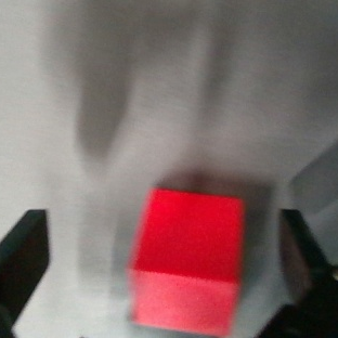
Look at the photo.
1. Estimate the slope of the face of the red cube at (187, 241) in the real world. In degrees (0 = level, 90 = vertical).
88 degrees
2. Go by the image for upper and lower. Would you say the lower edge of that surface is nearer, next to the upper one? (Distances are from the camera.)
Yes
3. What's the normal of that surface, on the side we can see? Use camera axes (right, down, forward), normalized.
(-0.02, -0.70, -0.71)
